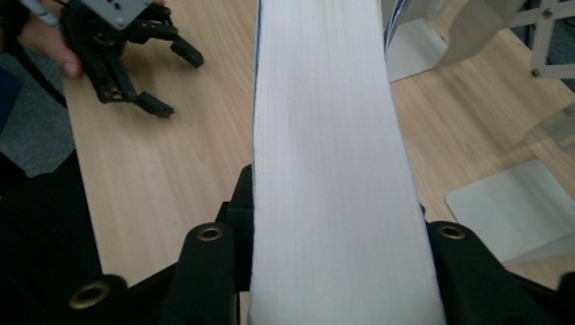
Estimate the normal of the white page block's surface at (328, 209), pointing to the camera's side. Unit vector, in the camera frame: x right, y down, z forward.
[-0.01, -0.43, -0.90]
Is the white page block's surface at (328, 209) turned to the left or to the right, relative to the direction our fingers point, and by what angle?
left by 2 degrees
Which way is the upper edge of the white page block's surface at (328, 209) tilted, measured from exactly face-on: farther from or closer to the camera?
farther
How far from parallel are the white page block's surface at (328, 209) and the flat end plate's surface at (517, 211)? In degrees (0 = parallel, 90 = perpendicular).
4 degrees
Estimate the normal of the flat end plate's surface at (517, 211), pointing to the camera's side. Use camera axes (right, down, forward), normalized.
[0.04, -0.40, -0.92]
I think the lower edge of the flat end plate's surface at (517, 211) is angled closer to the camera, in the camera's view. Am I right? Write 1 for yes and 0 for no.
1
